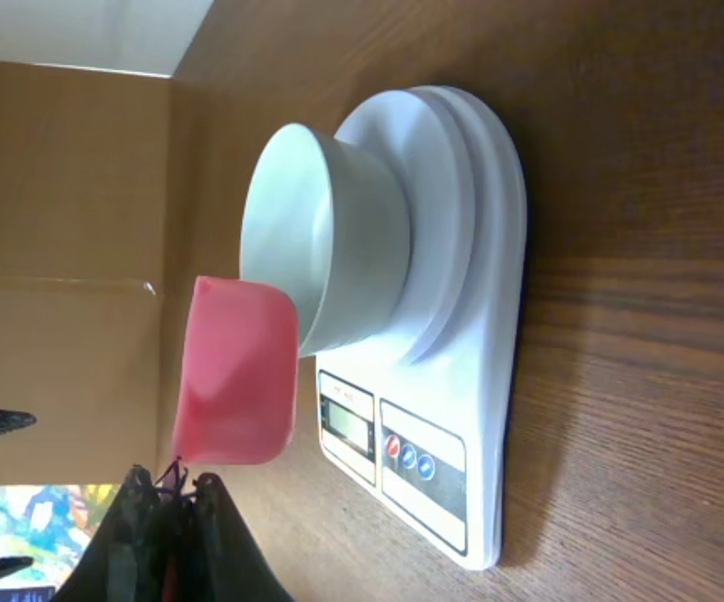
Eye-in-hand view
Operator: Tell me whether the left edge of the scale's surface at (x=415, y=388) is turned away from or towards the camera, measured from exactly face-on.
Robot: away
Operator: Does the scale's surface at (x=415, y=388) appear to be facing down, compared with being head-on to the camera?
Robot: yes
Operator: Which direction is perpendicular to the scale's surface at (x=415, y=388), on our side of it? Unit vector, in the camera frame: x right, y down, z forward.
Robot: [-0.86, 0.10, -0.50]
